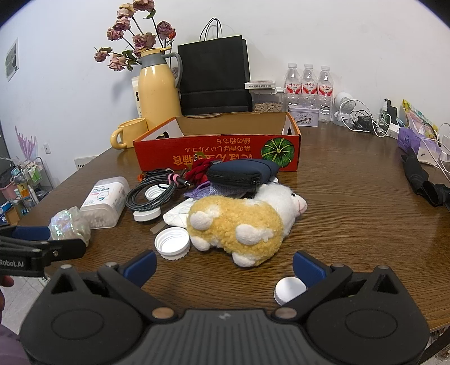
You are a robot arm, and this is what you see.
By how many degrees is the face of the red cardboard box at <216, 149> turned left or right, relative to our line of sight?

Left by 13°.

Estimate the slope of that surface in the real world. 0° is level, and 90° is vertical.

88°.

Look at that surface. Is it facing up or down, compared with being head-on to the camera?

Down.

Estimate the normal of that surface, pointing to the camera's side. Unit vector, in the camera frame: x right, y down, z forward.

x=-0.17, y=0.53, z=-0.83

